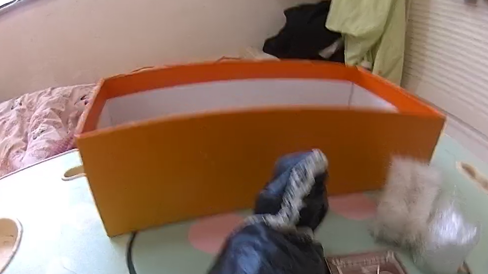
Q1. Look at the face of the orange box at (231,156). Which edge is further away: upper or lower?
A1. lower

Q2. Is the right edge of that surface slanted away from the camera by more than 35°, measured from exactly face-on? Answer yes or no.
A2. no

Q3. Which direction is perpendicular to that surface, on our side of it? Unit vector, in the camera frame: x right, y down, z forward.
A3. (0.29, 0.47, -0.83)

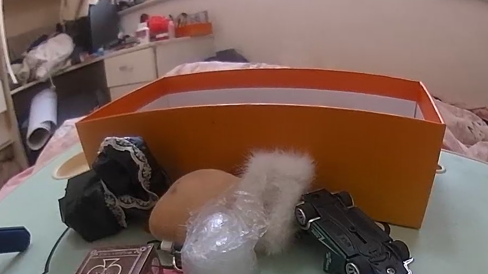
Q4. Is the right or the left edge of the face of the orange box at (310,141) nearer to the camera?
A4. right

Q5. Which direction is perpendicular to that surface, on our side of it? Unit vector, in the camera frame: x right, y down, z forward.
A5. (-0.34, 0.39, -0.86)

